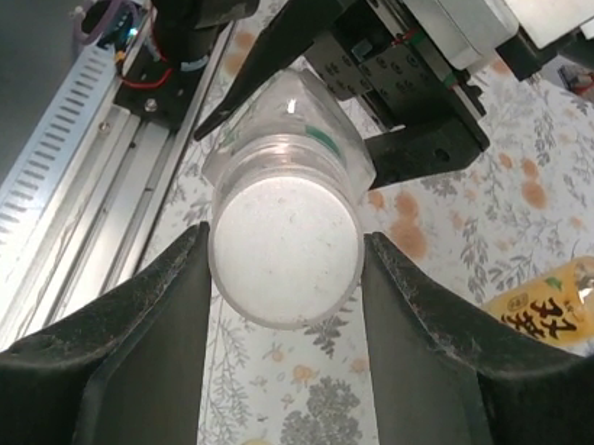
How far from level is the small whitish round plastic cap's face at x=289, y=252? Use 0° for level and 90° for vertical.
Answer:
44 degrees
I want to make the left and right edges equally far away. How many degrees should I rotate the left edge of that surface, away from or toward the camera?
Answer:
Turn it 2 degrees toward the camera
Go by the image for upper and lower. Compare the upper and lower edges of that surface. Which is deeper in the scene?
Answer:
The lower edge
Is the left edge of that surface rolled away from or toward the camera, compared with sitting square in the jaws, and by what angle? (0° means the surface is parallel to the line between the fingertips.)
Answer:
1 degree away from the camera
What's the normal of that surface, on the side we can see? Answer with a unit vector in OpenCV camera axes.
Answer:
x=-0.03, y=0.22, z=-0.98
